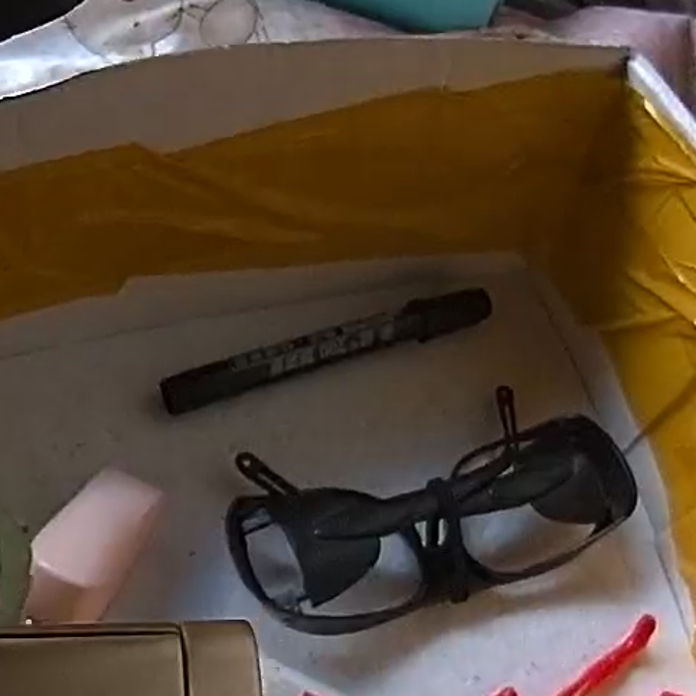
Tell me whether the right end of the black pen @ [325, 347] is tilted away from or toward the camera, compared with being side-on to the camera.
away from the camera
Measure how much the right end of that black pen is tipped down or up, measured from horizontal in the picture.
up by 17°
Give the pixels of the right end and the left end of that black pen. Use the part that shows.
[490, 299] and [161, 398]
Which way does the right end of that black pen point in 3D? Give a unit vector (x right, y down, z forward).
[0.86, -0.27, 0.43]
